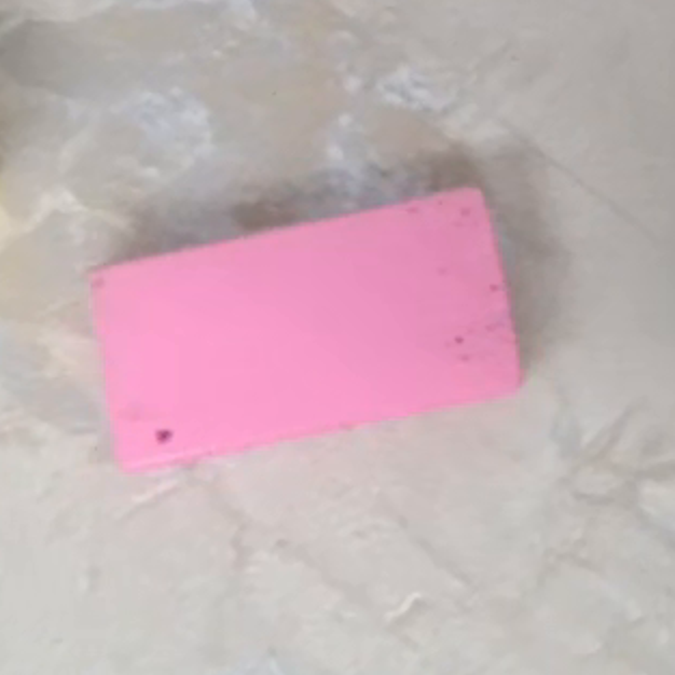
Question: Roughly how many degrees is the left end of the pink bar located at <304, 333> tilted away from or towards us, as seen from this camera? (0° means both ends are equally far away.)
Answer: 1° away

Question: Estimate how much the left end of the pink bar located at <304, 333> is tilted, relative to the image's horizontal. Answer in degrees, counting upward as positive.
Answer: -13

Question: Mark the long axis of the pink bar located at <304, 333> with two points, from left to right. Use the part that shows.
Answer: <102, 380> and <505, 286>

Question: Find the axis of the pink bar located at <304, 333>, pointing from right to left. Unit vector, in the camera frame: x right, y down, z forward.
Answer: (-0.98, 0.21, -0.01)

